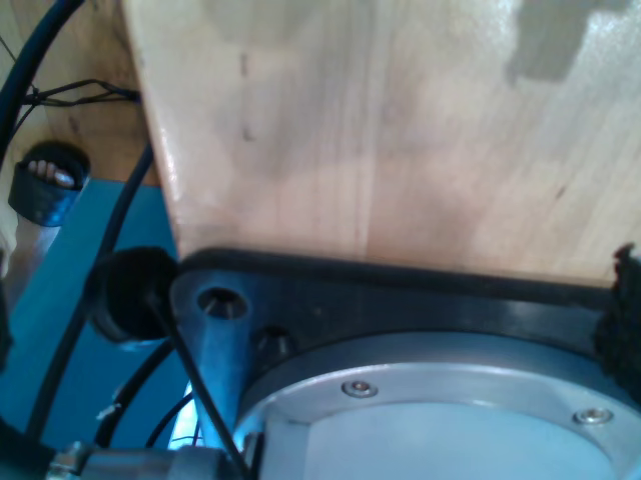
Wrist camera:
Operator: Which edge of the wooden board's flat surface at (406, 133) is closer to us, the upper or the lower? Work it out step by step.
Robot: Normal (right, down, forward): [-0.12, 0.71, -0.70]
Result: Upper
